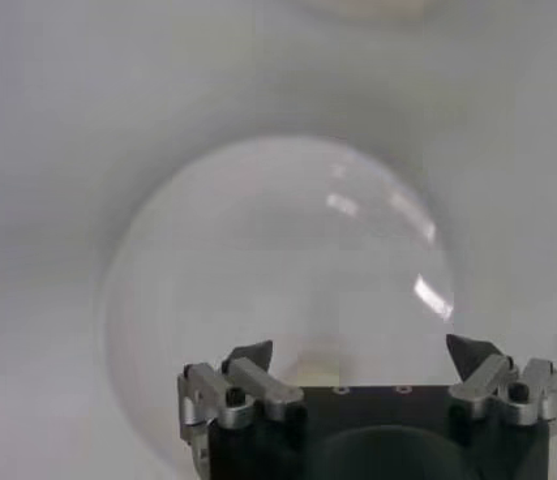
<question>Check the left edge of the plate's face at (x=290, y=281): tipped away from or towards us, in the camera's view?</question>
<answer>Towards.</answer>
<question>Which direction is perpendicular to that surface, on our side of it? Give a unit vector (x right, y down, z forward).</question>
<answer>x=0.20, y=0.03, z=-0.98</answer>
